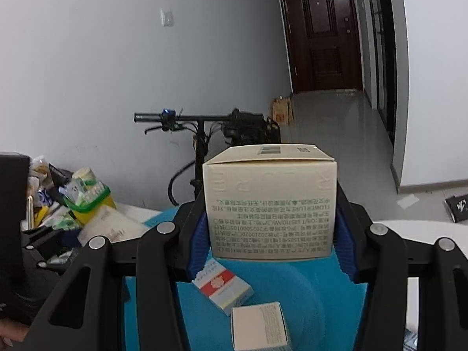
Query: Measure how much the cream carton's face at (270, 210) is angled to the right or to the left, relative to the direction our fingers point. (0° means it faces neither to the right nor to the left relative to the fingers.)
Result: To the left by 3°
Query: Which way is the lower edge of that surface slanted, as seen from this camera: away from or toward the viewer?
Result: Away from the viewer
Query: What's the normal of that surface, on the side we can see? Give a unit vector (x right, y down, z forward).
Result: [-0.19, 0.18, -0.97]
